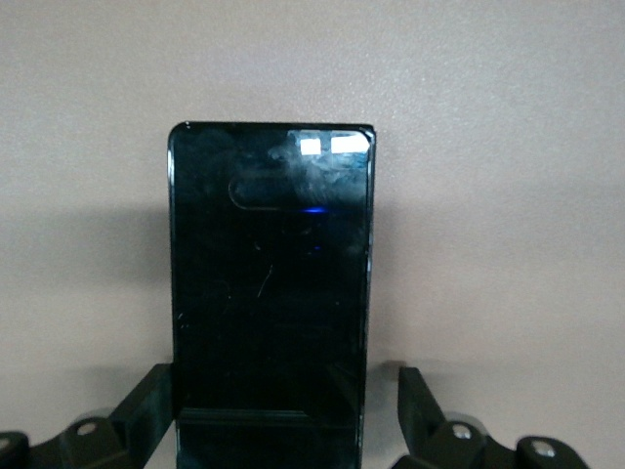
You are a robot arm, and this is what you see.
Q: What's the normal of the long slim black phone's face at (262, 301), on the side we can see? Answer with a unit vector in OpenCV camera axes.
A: [-0.03, 0.14, -0.99]
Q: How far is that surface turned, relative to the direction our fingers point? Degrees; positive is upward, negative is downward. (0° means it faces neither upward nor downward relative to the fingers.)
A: -1
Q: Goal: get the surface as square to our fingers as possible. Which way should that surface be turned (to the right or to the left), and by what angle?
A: Turn it 2 degrees right
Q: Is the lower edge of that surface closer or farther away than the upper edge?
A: Farther away
